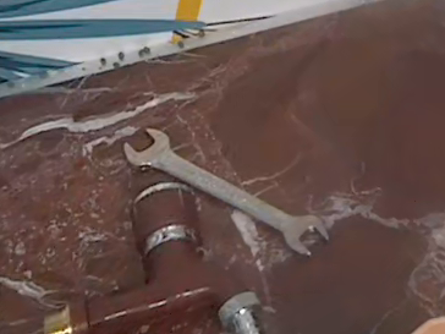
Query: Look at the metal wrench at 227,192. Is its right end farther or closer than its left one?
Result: closer
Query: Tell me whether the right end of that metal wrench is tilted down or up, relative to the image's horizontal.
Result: down
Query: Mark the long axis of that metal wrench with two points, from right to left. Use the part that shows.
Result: 324,245 and 129,139
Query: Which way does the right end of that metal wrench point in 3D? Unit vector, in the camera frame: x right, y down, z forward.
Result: x=0.81, y=0.41, z=-0.43
